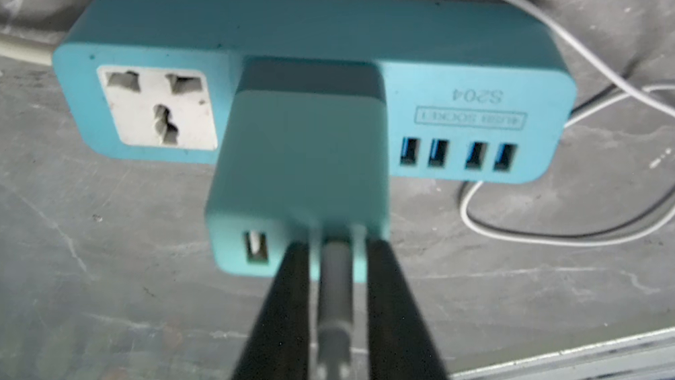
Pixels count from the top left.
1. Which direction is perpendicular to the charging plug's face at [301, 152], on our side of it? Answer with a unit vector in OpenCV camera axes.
x=0.03, y=-0.51, z=-0.86
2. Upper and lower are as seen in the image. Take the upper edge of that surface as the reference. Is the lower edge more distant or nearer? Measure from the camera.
nearer
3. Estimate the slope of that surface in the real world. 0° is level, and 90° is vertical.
85°
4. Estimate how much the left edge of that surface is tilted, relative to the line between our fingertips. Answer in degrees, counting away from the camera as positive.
0
